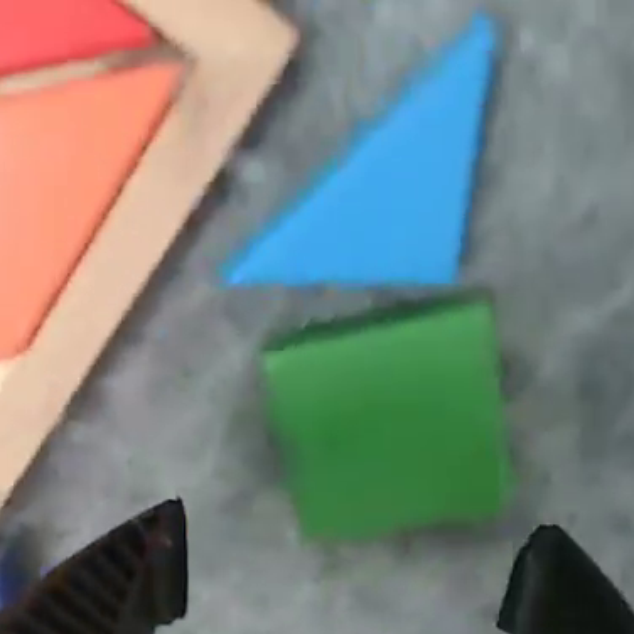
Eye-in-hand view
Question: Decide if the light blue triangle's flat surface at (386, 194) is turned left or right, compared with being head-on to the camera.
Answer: Right.

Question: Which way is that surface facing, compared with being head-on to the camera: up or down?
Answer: Down.

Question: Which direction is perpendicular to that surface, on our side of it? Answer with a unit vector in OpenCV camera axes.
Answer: [0.08, 0.34, -0.94]

